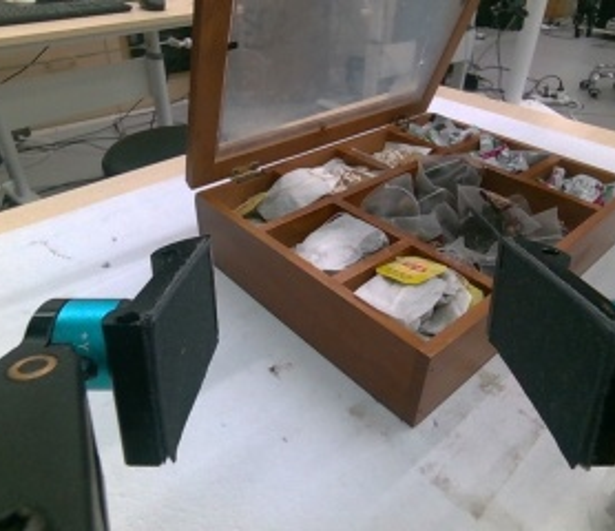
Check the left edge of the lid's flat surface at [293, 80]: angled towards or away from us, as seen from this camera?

towards

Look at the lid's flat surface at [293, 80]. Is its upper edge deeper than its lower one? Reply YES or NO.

NO

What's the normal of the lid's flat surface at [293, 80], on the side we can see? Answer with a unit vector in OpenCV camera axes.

[0.65, 0.64, -0.41]

